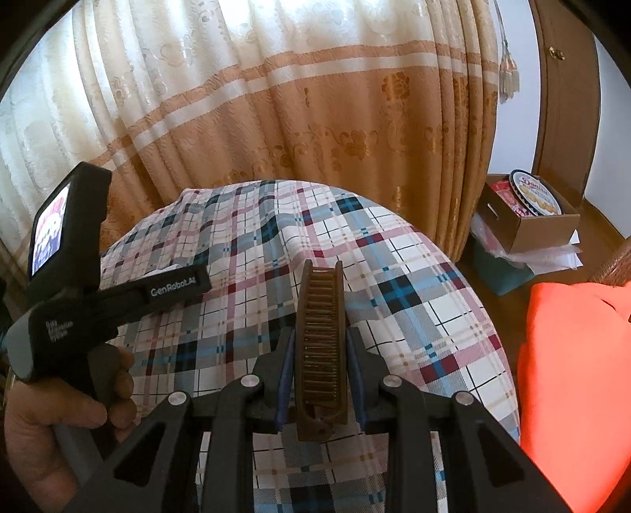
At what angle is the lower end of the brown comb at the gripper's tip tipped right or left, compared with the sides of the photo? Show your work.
Ends: lower <319, 441>; upper <322, 260>
Result: left by 1°

